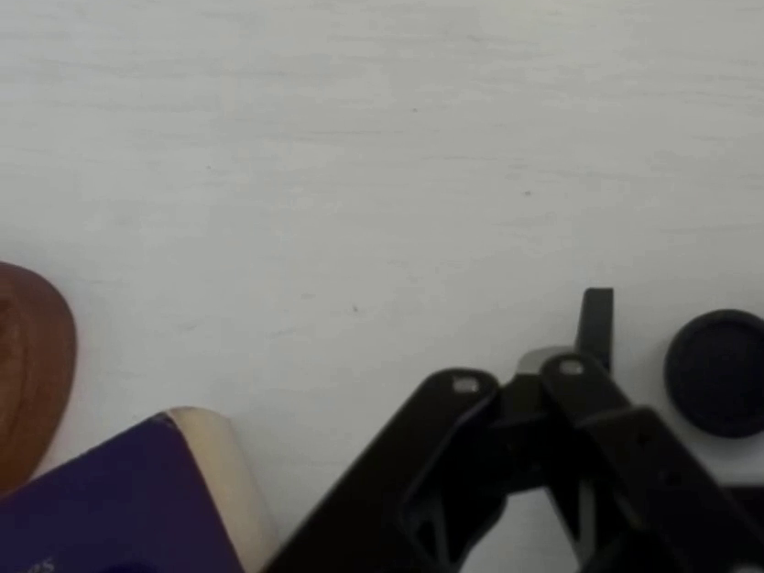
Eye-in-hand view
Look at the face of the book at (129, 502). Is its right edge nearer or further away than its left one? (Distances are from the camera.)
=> nearer
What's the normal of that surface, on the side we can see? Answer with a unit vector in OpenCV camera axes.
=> [-0.25, -0.13, -0.96]
